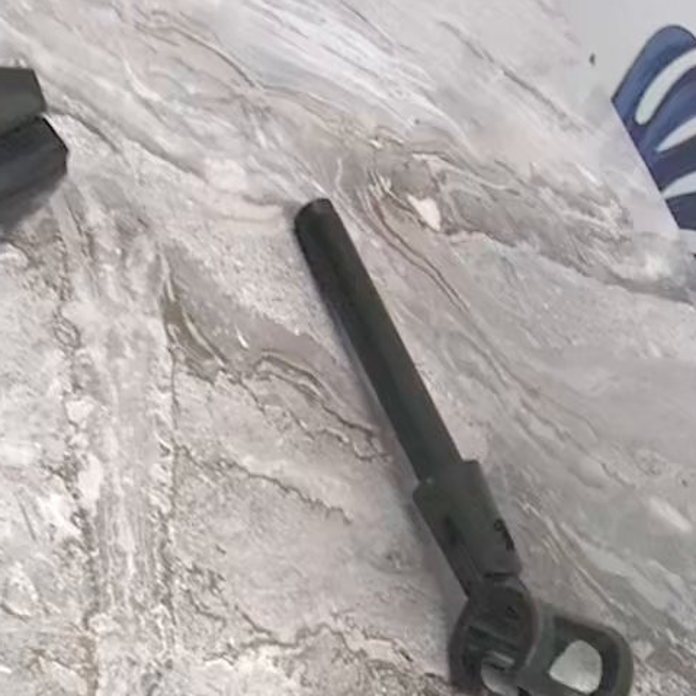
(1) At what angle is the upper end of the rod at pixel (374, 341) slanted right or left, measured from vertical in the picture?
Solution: 27 degrees left.
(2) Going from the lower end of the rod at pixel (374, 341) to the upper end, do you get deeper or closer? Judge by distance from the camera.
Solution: Deeper.
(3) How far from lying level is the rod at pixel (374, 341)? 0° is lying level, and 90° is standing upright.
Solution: 1 degree.
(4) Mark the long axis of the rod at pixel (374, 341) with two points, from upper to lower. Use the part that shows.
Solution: (304, 205) and (442, 474)
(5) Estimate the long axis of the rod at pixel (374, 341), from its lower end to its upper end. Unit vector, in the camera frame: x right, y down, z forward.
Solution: (-0.47, -0.83, 0.30)
